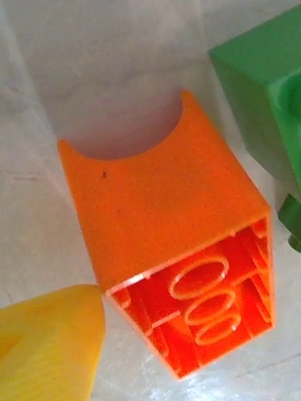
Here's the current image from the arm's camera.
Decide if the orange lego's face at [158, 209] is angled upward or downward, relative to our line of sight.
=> up
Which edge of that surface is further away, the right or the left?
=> left
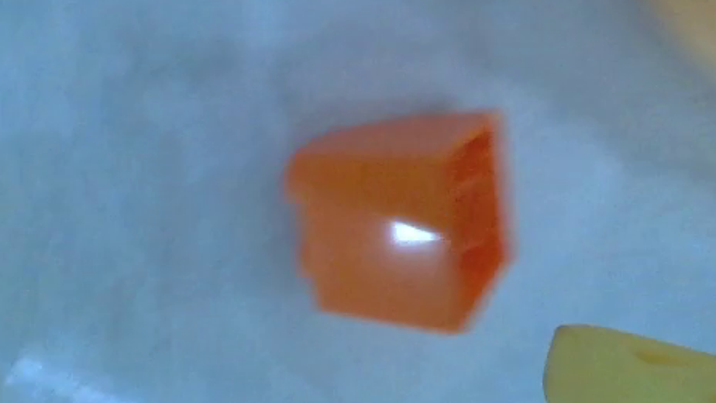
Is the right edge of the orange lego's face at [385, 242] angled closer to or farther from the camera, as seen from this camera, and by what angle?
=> 25 degrees closer
